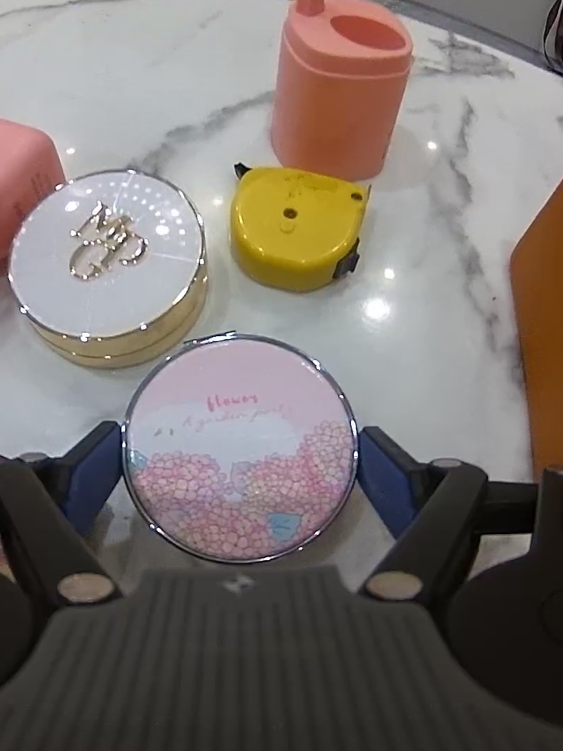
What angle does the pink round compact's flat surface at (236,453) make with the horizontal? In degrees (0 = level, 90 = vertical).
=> 5 degrees
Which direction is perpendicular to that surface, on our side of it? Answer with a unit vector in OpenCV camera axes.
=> [0.06, -0.28, -0.96]
